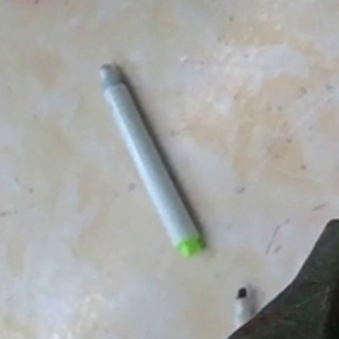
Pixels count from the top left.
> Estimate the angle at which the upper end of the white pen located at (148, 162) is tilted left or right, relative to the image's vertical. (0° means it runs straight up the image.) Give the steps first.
Ends: upper (103, 65); lower (193, 255)
Result: 26° left
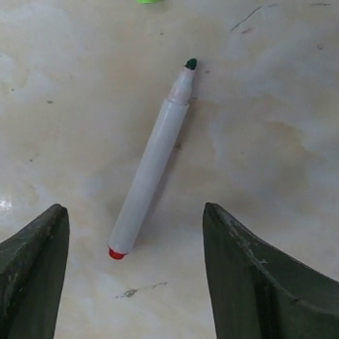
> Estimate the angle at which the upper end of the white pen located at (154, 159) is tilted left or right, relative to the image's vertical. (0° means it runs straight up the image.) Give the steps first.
Ends: upper (194, 58); lower (115, 259)
Result: 21° right
